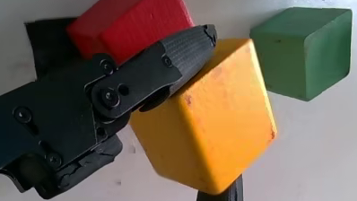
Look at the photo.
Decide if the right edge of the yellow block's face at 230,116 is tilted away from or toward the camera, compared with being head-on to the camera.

Away

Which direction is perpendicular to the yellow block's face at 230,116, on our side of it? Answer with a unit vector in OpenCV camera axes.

[0.61, 0.04, -0.79]

